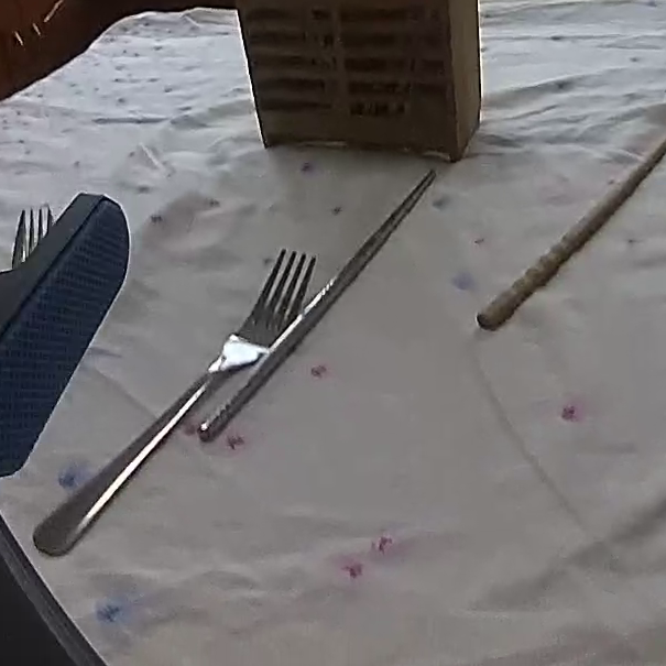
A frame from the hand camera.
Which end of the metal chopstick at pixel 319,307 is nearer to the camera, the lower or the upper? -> Lower.
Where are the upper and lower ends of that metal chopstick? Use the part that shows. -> 434,170 and 200,438
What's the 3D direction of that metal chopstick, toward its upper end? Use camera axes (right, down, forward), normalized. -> (0.49, -0.62, 0.61)
